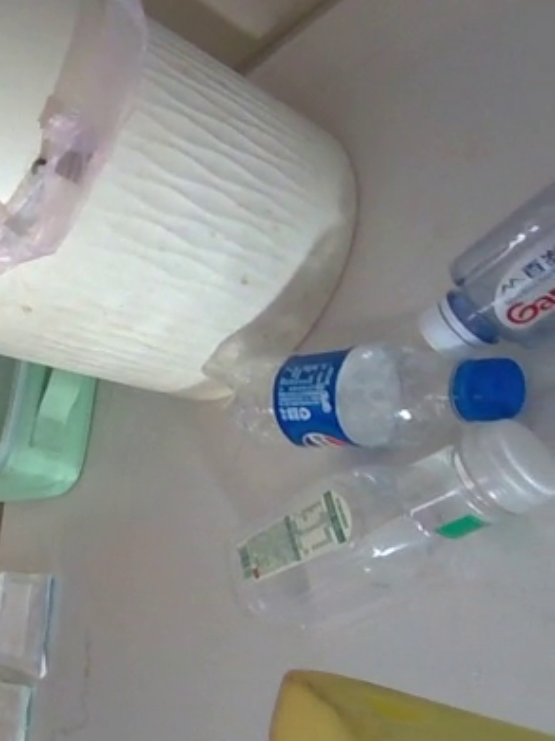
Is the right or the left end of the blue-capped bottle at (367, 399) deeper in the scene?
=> left
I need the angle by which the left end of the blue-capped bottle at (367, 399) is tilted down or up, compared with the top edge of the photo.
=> down by 2 deg
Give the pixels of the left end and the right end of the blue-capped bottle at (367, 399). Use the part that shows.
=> (233, 404) and (525, 393)
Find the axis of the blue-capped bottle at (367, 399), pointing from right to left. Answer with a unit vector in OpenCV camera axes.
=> (-0.88, 0.05, 0.48)
